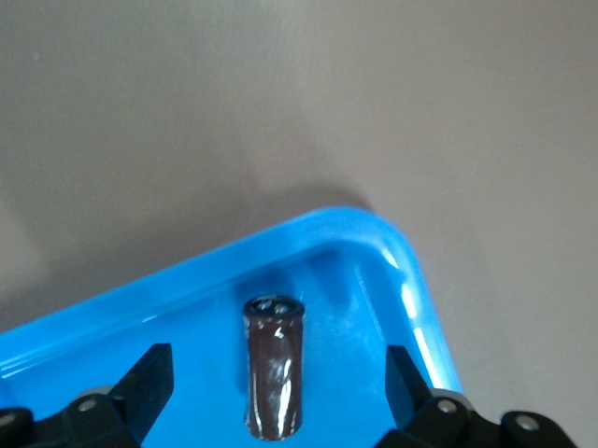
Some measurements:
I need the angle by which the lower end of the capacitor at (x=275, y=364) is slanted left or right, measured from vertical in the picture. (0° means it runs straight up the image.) Right by 2°.
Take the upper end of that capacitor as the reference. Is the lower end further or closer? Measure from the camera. Further.
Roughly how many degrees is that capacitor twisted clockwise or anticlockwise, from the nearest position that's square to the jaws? 0°.
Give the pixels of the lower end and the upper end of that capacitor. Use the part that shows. (x=278, y=440) and (x=273, y=296)
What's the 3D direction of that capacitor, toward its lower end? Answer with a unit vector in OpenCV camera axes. x=0.02, y=0.99, z=0.15
